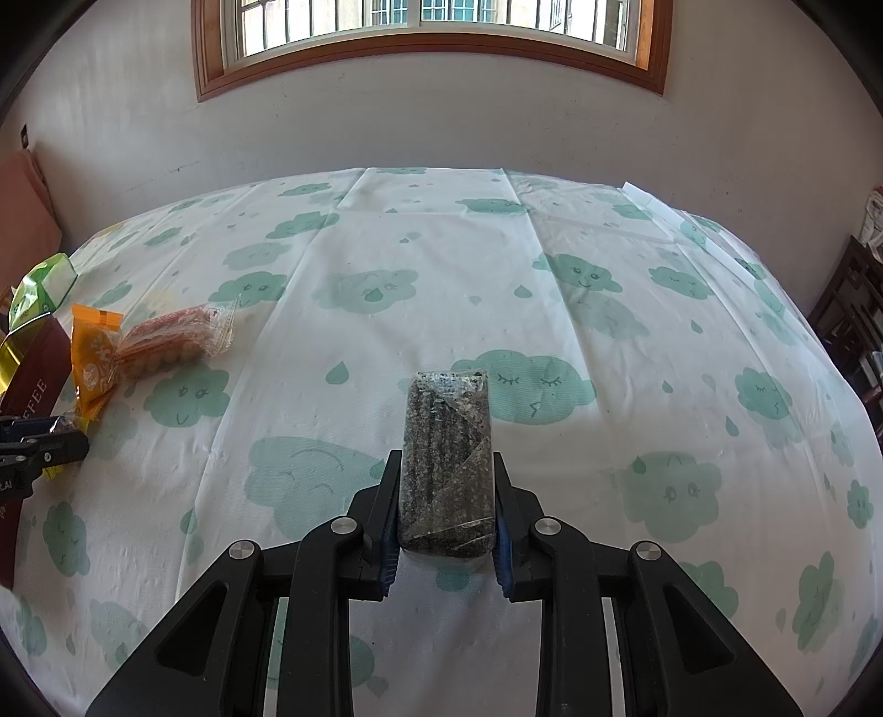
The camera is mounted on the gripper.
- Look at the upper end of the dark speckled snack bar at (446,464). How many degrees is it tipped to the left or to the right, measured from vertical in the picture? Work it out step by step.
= Ends: upper (447,371); lower (445,557)
Result: 0 deg.
